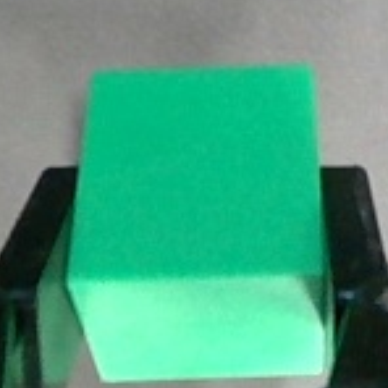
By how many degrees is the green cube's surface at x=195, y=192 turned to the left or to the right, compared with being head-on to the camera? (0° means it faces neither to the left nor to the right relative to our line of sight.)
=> 3° left
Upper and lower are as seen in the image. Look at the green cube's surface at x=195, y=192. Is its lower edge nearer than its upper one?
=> yes
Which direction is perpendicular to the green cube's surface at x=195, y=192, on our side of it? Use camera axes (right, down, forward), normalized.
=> (-0.05, -0.54, -0.84)
